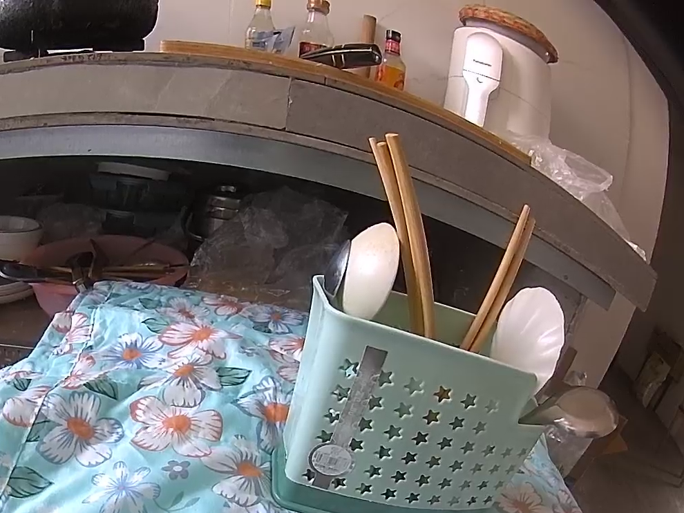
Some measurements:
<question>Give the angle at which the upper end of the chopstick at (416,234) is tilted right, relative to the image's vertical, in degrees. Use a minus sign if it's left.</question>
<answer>-11</answer>
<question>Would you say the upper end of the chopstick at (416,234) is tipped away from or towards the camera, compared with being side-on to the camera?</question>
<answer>Towards the camera</answer>
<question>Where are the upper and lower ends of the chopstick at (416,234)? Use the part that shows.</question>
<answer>(390,133) and (429,338)</answer>
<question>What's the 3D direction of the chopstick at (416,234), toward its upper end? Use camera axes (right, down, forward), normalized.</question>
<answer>x=-0.19, y=-0.94, z=-0.27</answer>
